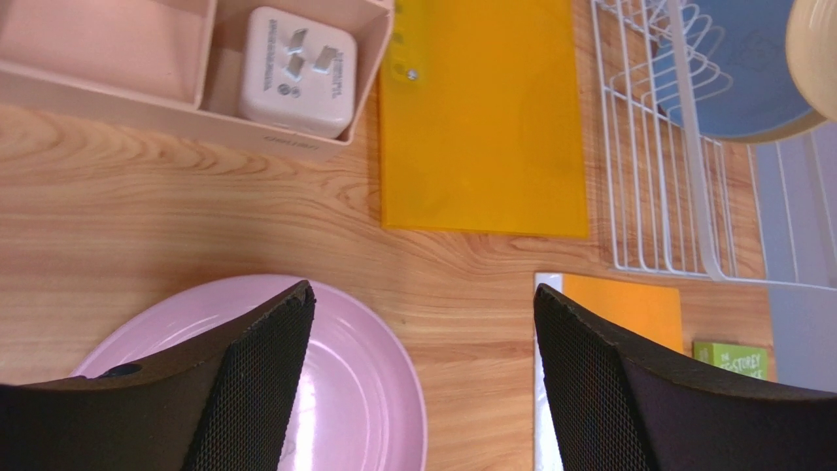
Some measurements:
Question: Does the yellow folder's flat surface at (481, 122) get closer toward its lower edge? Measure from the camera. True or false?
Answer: True

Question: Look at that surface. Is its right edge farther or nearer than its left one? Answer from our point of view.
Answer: Farther

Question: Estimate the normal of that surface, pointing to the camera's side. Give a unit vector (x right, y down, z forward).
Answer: [0.58, -0.10, -0.81]

